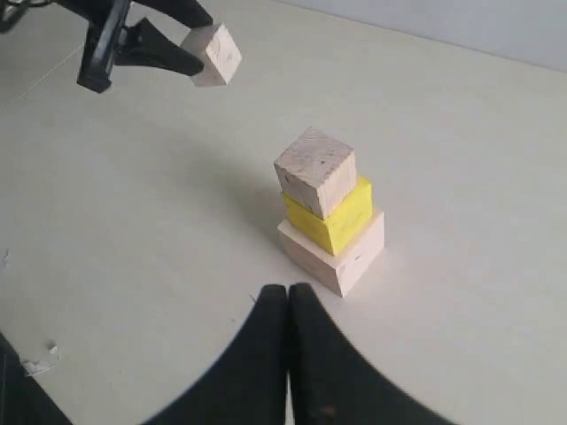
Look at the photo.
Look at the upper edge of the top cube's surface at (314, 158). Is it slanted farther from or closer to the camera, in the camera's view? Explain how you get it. Normal (right, down, forward): (-0.21, -0.51, -0.84)
Result: Farther.
